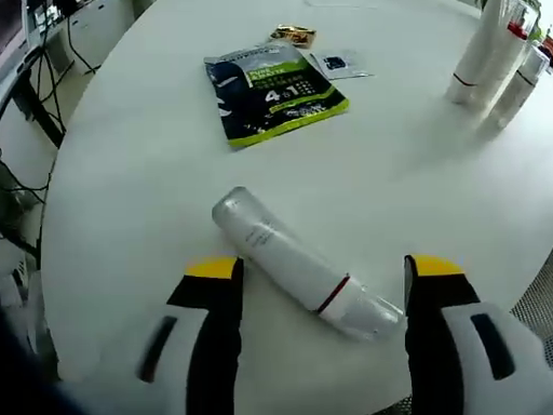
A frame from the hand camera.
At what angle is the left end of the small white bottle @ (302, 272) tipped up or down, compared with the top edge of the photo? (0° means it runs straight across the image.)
Up by 38 deg.

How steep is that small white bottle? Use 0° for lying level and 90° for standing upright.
1 deg.

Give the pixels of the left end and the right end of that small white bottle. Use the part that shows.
(222, 198) and (392, 333)

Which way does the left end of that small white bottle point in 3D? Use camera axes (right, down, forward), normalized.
(-0.72, -0.62, 0.30)

